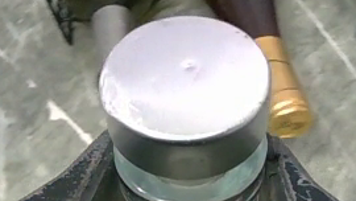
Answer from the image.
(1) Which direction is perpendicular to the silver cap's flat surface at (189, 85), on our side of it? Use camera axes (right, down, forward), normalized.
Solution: x=-0.07, y=-0.59, z=-0.80
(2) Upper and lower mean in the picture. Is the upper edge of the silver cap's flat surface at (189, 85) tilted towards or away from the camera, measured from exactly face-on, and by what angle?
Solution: 38° away
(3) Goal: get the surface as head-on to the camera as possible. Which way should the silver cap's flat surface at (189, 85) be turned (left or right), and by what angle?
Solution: turn it 4° right
